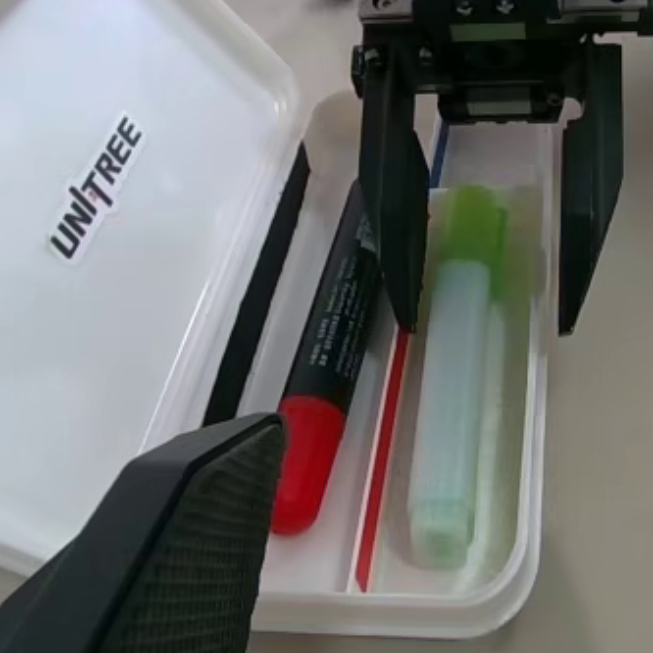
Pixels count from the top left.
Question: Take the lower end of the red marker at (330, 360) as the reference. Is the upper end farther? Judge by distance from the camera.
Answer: Yes.

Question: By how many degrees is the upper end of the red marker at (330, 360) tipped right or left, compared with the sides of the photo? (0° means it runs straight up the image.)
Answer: Right by 12°.

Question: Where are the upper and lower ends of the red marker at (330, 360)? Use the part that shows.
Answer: (368, 184) and (292, 538)

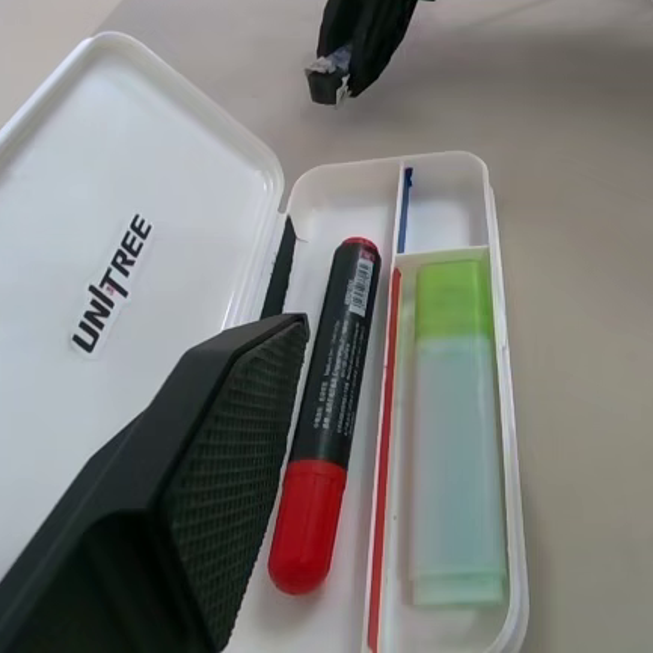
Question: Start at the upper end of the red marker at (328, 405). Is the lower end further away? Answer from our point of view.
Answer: No.

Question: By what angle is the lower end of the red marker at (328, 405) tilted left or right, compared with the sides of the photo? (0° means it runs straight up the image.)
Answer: Left by 11°.

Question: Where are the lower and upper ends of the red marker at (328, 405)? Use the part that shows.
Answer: (293, 593) and (361, 238)

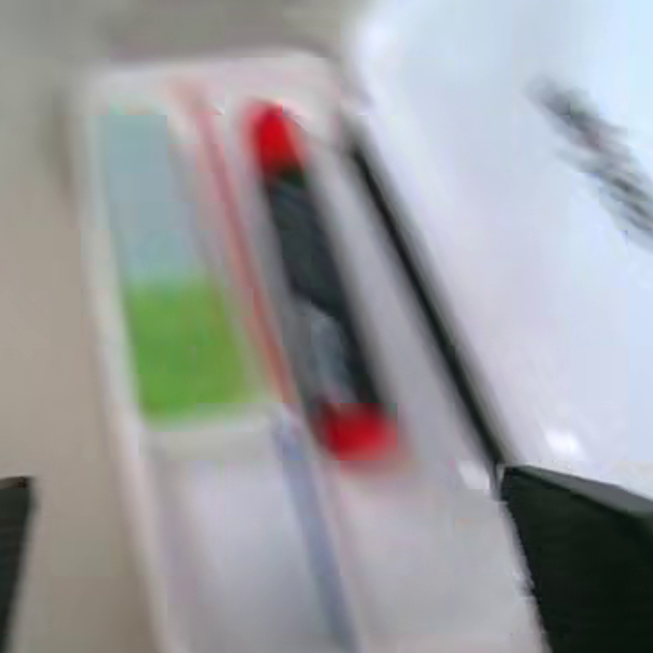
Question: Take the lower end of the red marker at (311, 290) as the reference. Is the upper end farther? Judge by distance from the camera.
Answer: Yes.

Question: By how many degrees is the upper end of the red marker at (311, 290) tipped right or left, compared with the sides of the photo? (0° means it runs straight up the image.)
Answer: Left by 14°.

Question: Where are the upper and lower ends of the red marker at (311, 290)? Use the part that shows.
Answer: (265, 104) and (355, 463)

